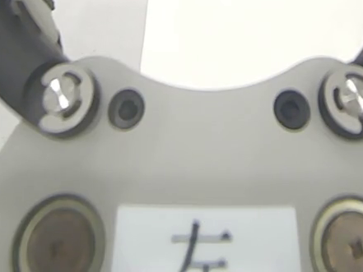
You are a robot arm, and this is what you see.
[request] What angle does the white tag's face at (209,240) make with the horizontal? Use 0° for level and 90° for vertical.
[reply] 14°
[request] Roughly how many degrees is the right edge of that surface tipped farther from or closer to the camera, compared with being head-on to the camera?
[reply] farther by 4°
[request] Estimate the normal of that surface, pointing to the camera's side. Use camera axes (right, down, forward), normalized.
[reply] [0.01, -0.16, -0.99]
